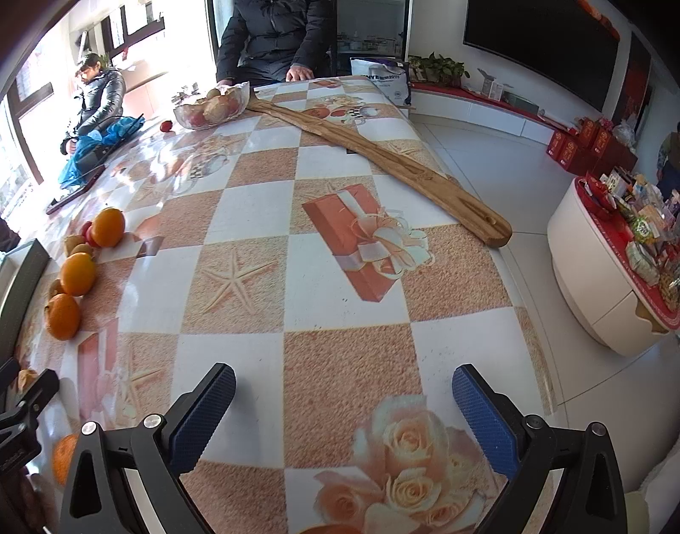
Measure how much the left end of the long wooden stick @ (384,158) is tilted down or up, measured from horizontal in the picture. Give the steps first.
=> Ends: left (247,102); right (508,240)
Result: 28 degrees up
